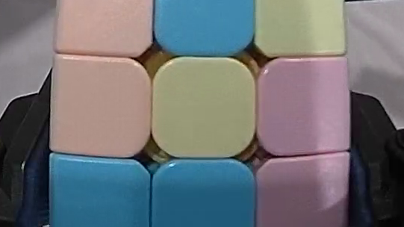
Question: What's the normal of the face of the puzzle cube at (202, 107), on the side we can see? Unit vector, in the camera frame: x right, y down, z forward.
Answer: x=0.06, y=0.06, z=-1.00

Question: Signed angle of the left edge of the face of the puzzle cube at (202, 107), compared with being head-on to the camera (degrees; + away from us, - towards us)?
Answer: -4

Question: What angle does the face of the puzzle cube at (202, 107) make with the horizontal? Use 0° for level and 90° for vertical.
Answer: 7°

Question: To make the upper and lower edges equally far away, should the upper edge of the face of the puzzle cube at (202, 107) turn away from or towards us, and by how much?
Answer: Turn it away from us by 3°

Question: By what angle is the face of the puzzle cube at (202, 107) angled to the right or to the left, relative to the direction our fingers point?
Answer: To the right by 2°

